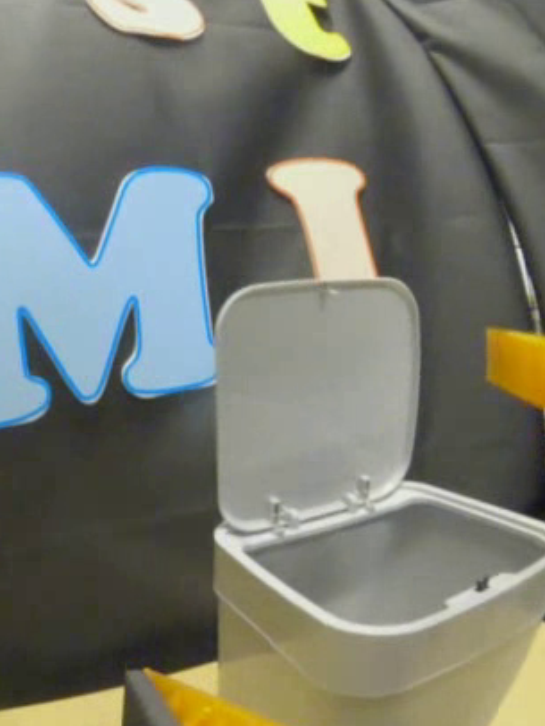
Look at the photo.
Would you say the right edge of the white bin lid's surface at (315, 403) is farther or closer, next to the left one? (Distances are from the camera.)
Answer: farther
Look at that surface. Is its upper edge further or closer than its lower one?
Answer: closer
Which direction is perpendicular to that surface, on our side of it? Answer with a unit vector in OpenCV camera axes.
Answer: x=0.58, y=0.13, z=-0.81
